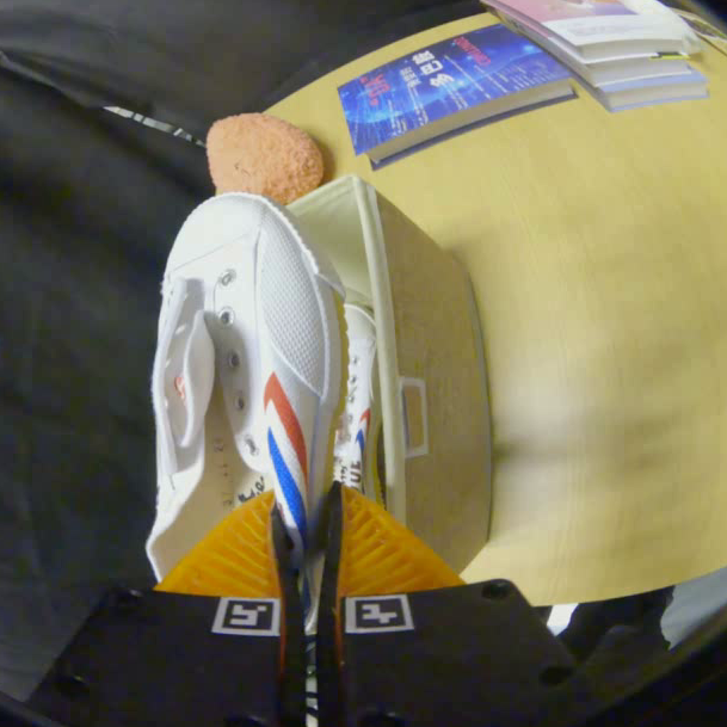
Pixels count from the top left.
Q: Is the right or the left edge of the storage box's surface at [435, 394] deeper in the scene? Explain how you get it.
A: Normal (right, down, forward): (0.85, -0.14, -0.50)
Result: Right
